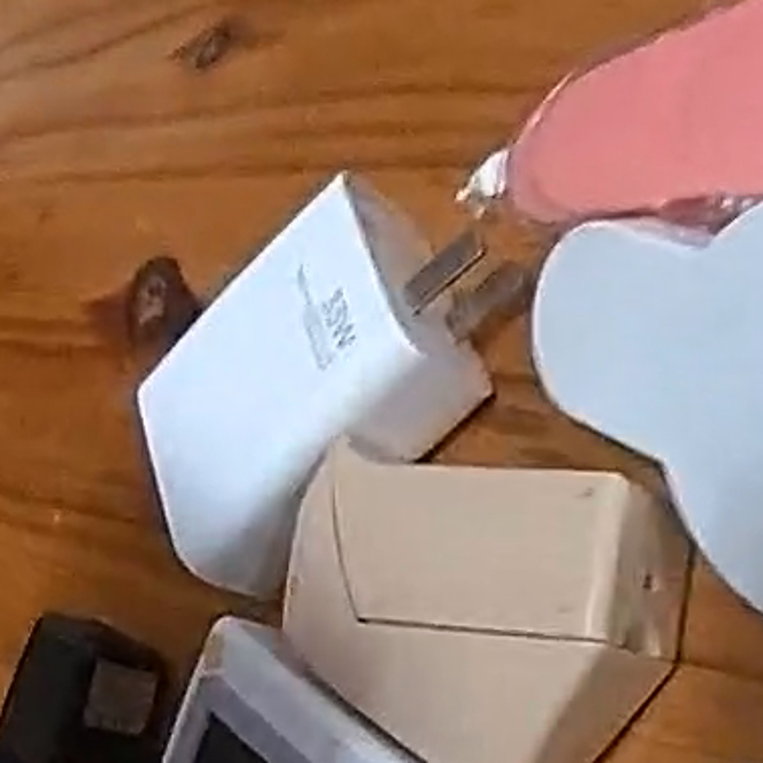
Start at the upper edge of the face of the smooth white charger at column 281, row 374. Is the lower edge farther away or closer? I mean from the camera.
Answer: Closer.
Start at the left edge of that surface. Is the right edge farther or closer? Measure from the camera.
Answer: Closer.
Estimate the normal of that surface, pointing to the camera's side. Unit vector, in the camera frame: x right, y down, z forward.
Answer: [-0.63, -0.32, -0.71]
